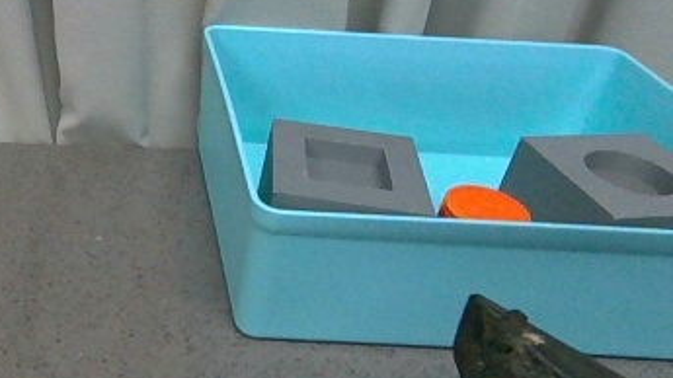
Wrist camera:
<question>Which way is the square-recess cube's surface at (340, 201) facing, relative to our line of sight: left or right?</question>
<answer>right</answer>
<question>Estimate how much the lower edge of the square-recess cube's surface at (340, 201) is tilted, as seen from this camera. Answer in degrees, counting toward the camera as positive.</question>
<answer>58</answer>
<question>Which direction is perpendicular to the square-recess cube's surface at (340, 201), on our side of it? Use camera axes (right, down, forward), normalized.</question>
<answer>x=0.23, y=-0.83, z=-0.51</answer>
